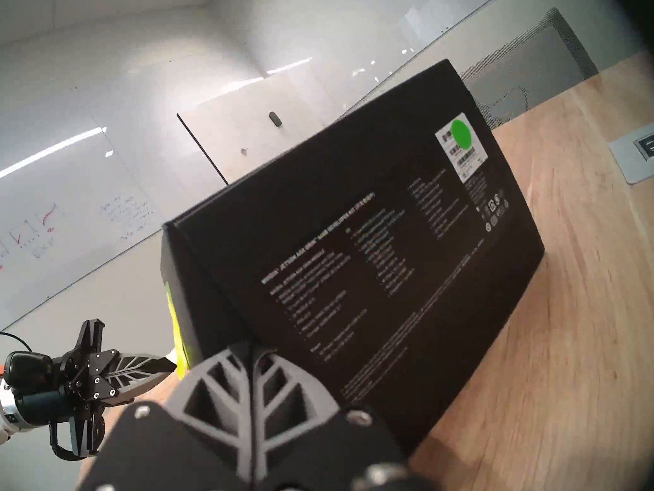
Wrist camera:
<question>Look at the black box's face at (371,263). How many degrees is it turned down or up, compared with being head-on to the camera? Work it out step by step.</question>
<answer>Normal (right, down, forward): x=0.53, y=-0.11, z=-0.84
Result: 4° up.</answer>
